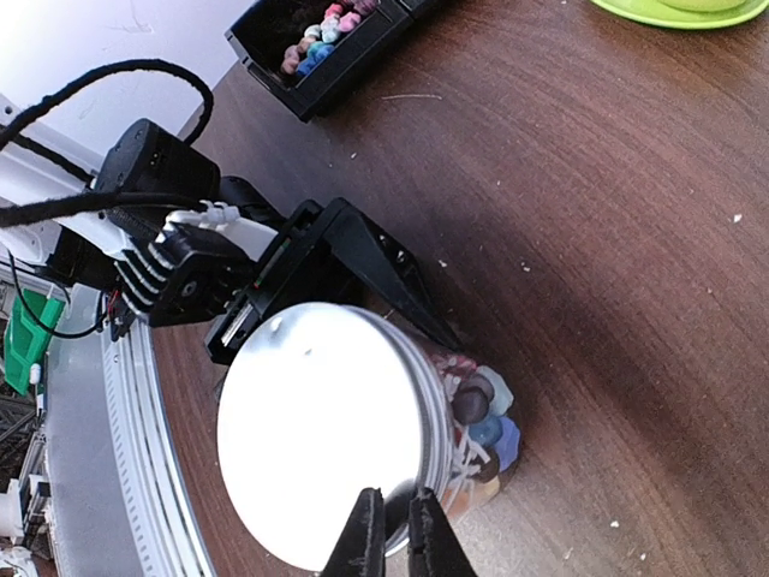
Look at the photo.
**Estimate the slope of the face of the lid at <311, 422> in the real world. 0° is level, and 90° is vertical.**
1°

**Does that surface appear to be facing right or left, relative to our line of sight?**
left

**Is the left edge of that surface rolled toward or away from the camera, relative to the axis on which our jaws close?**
away

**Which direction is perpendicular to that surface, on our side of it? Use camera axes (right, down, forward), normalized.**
(-0.52, -0.28, -0.80)

